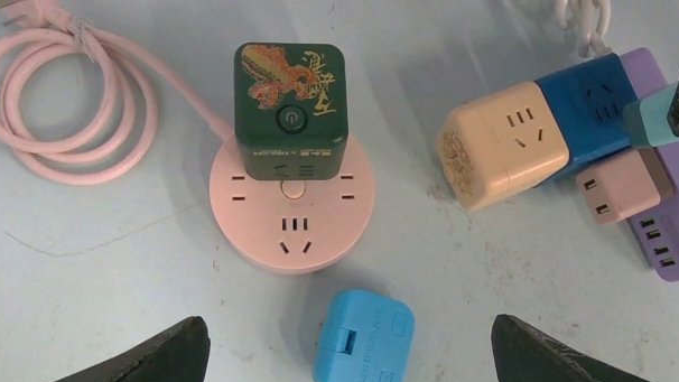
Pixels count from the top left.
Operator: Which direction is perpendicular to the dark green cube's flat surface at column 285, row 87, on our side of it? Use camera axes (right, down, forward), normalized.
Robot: [0.10, -0.27, -0.96]
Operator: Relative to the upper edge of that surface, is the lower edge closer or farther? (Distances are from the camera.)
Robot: closer
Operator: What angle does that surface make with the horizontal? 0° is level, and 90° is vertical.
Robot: 1°
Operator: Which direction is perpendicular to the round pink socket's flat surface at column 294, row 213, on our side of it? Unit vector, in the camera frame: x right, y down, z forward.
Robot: [0.12, -0.28, -0.95]
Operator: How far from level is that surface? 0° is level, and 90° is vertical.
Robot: 1°
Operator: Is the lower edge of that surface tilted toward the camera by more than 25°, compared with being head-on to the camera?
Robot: no
